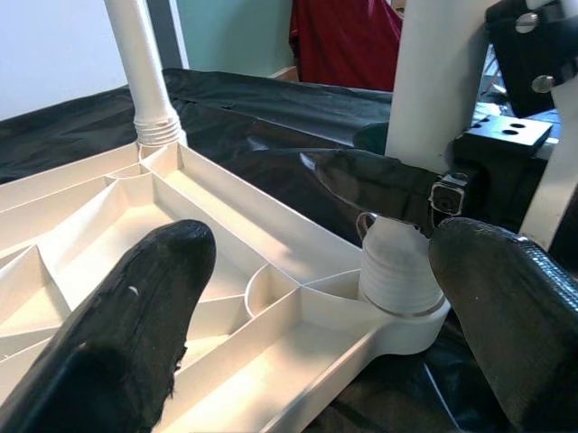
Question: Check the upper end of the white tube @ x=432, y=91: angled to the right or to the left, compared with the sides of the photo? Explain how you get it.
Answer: Ends: upper x=453, y=0; lower x=415, y=168
Result: to the right

